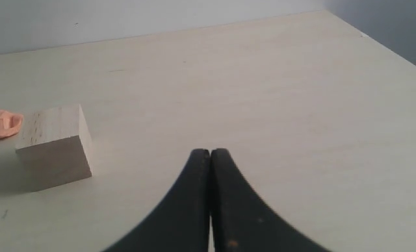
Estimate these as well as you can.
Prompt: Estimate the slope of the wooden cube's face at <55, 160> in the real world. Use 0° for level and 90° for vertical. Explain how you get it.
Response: Normal (right, down, forward): x=0.29, y=0.61, z=-0.73
Up: x=-0.06, y=-0.77, z=-0.64
Result: 89°.

